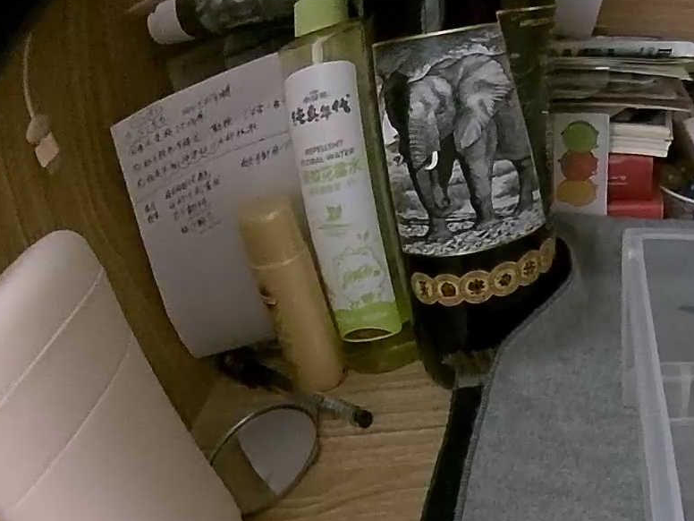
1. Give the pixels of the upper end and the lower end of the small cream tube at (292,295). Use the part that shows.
(267,195) and (326,393)
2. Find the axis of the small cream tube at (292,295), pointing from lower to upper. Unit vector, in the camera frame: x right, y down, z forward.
x=-0.26, y=-0.89, z=-0.38
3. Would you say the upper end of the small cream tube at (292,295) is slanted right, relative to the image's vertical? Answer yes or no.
No.
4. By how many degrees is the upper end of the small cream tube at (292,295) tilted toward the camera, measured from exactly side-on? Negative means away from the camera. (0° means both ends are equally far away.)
24
